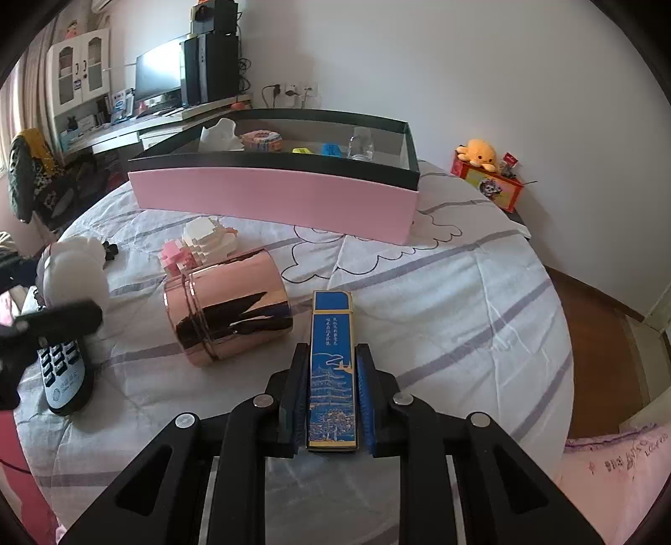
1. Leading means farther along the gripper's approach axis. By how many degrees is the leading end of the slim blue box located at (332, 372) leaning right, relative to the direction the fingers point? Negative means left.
1
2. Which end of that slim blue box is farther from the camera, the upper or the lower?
Upper.
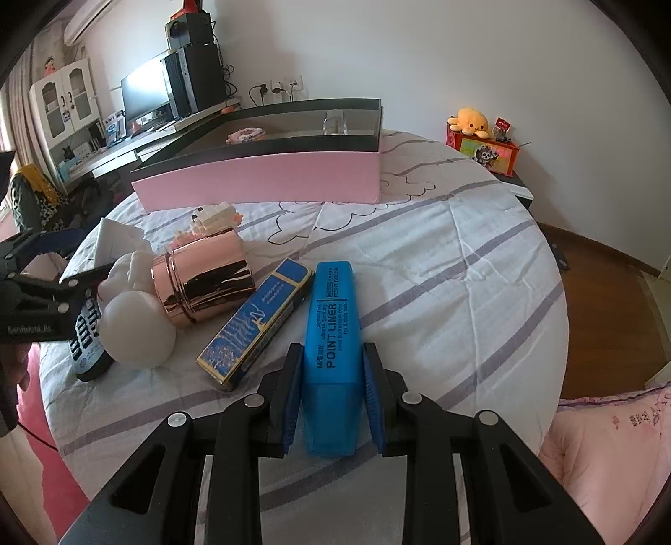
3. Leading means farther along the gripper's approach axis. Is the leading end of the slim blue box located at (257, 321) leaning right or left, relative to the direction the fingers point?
Right.
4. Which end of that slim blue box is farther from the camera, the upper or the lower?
Upper.
